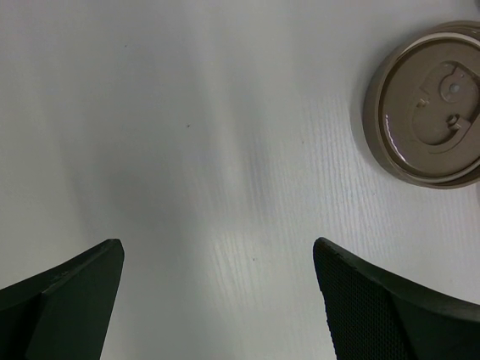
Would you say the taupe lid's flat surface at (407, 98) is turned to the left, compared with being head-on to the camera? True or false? False.
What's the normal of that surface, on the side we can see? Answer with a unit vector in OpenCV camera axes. (0.14, 0.09, -0.99)
